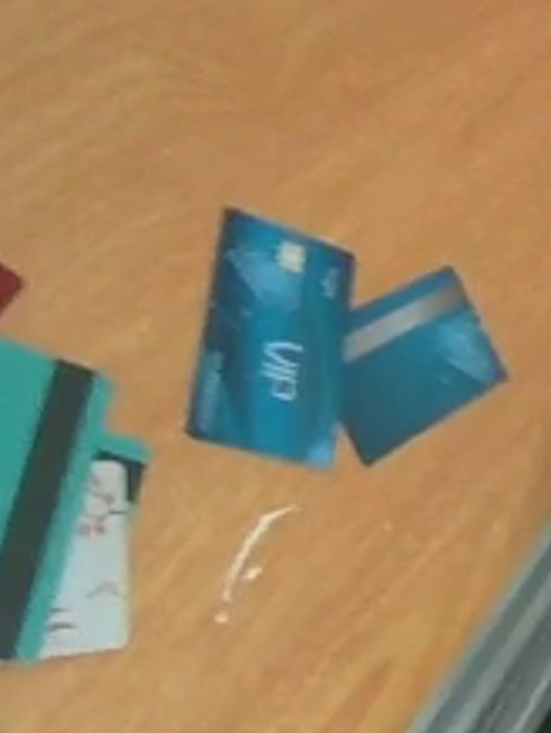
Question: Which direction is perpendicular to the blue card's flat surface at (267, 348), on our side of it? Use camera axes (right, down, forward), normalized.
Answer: [0.60, -0.28, -0.75]

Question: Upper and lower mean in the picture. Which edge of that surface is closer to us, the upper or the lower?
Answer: Lower

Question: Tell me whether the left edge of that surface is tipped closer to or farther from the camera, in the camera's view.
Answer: Closer

